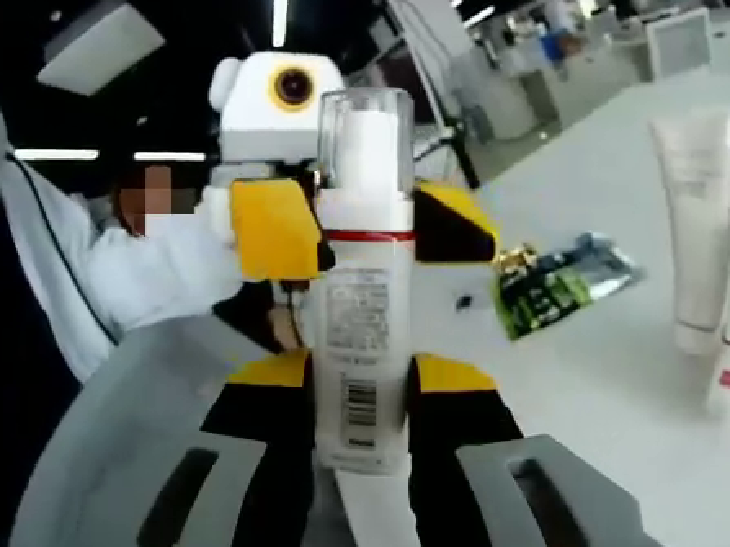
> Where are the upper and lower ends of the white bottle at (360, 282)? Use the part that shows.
(364, 88) and (358, 474)
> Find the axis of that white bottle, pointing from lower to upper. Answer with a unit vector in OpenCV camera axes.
(0.02, -0.99, -0.15)
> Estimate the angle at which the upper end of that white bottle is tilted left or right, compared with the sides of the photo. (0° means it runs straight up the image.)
1 degree right
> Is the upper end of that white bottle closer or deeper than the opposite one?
closer
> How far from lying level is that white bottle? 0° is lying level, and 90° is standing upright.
58 degrees
